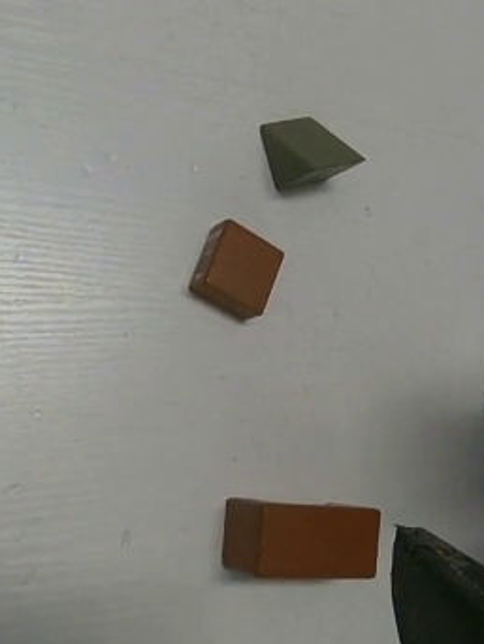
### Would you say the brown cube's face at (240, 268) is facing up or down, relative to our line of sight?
Up

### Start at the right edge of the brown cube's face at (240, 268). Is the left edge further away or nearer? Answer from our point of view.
Nearer

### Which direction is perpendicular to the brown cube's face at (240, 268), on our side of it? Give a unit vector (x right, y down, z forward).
[0.48, -0.10, -0.87]

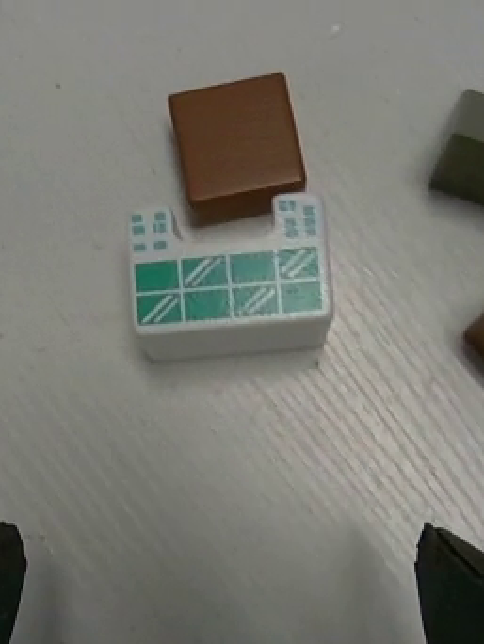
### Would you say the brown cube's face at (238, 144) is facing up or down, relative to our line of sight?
Up

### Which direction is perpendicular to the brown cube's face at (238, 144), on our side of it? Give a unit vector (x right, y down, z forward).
[-0.07, -0.22, -0.97]

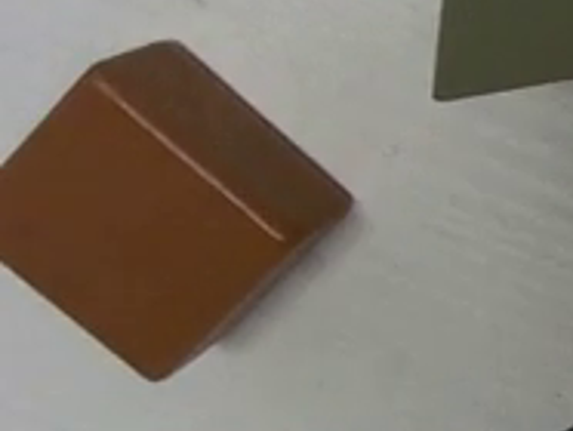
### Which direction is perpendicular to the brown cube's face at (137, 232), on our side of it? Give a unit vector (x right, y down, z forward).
[-0.48, 0.36, -0.80]

